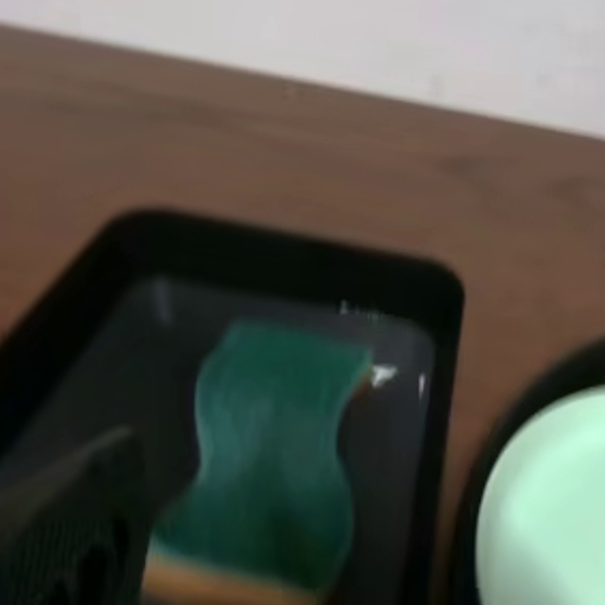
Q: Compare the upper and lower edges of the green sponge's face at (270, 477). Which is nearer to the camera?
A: lower
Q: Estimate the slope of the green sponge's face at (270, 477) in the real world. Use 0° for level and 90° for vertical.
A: 0°
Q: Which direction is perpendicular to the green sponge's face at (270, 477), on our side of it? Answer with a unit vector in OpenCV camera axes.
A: [0.03, -0.74, -0.68]
